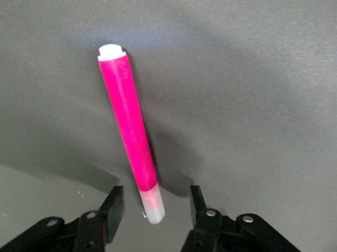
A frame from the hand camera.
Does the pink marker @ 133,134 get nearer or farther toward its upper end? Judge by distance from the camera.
nearer

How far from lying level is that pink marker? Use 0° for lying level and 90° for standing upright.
1 deg

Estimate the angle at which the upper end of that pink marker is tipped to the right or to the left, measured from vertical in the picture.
to the left by 15 deg

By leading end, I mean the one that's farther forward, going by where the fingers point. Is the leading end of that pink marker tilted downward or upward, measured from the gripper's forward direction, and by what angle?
downward by 66 deg

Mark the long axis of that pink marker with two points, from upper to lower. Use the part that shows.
109,44 and 157,223

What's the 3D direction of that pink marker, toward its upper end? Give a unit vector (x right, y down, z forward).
(-0.15, -0.87, -0.47)

